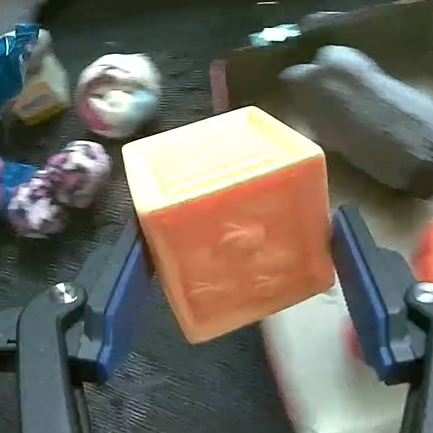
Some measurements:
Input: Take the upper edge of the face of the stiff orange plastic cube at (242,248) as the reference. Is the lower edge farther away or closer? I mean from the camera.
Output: Farther away.
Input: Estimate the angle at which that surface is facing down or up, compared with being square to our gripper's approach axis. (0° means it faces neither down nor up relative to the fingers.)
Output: Up by 5 degrees.
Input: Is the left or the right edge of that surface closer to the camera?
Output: Left.
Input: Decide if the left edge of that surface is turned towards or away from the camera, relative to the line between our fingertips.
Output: Towards.
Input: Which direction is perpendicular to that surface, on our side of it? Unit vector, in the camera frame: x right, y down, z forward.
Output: [0.22, 0.40, -0.89]
